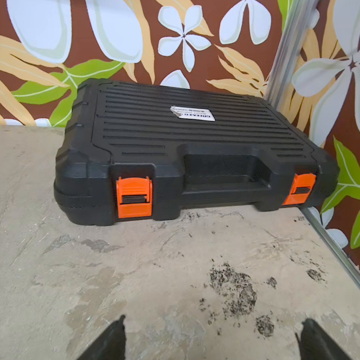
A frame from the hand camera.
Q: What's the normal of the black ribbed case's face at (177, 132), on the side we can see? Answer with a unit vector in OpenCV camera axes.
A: x=0.11, y=-0.81, z=-0.58
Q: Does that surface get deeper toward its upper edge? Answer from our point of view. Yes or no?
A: Yes.
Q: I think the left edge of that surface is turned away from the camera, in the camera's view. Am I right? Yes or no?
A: No.
